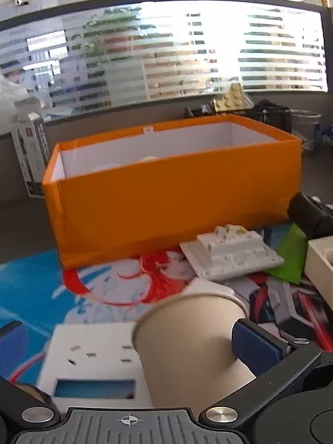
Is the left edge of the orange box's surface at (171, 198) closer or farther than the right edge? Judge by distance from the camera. closer
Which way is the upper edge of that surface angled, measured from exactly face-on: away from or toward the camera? toward
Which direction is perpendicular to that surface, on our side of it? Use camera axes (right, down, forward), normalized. (0.22, 0.40, -0.89)
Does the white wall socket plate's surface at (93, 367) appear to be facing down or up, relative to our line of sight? up
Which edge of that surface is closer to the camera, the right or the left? right
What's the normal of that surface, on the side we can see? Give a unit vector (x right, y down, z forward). (-0.10, -0.87, -0.48)
